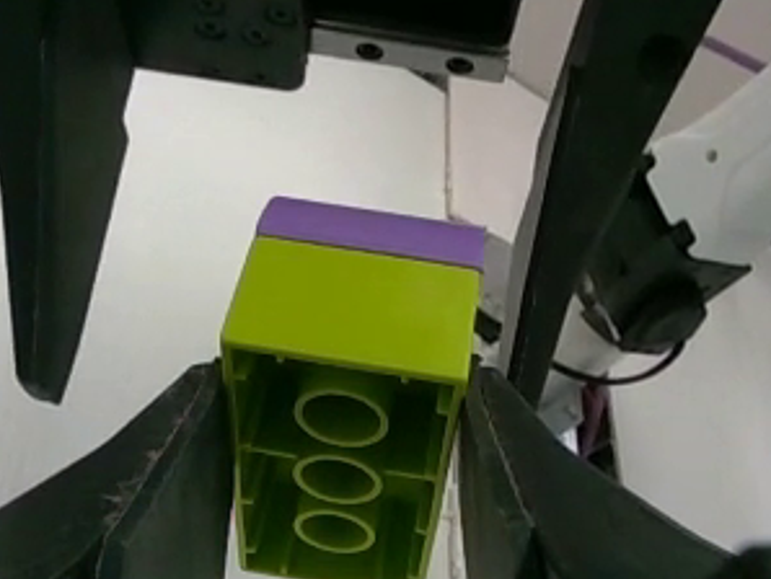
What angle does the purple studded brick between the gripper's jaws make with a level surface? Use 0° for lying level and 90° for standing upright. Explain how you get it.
Ends: left (259, 214); right (485, 248)
Axis, right to left (right, down, forward): (-0.99, -0.15, 0.06)
Up: (0.57, -0.53, -0.63)
Result: 31°
